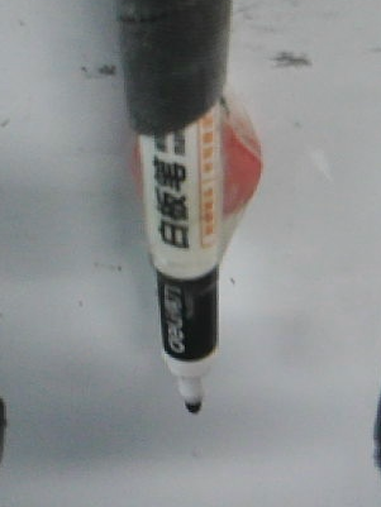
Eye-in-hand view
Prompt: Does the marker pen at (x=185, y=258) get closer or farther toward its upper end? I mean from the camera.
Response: Closer.

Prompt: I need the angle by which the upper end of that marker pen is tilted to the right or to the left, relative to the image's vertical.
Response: 2 degrees to the left.

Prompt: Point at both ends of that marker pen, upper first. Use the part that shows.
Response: (x=179, y=103) and (x=190, y=412)

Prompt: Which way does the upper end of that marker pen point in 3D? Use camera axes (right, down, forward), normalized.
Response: x=-0.02, y=-0.74, z=-0.67

